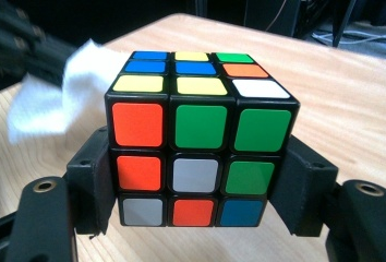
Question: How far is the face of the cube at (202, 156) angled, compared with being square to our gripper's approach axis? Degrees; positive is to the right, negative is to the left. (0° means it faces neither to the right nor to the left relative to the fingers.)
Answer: -1

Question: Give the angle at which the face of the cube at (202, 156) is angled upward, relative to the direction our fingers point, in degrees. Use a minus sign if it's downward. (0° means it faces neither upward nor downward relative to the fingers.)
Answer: -11

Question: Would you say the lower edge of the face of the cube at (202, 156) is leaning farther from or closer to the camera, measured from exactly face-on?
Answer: Farther.

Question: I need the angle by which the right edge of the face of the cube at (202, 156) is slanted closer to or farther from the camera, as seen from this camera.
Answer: Farther by 8 degrees.

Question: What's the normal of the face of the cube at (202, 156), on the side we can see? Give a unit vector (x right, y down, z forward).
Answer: (0.08, 0.48, -0.87)

